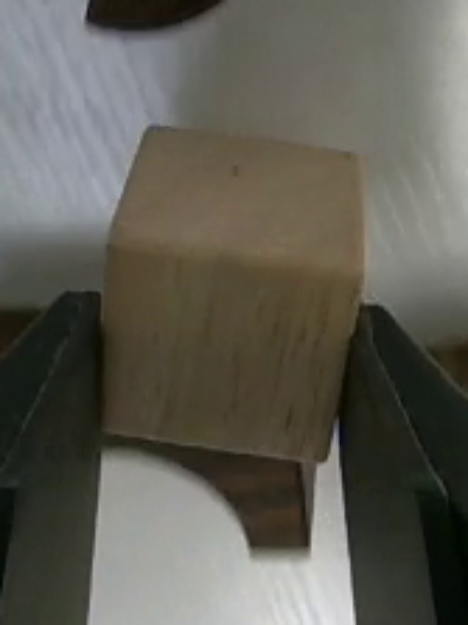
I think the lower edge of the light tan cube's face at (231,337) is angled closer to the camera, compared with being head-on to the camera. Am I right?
Nope.
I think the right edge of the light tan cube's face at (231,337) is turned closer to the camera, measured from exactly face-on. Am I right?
Yep.
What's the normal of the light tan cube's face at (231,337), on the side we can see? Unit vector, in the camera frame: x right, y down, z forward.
x=-0.16, y=0.39, z=-0.91
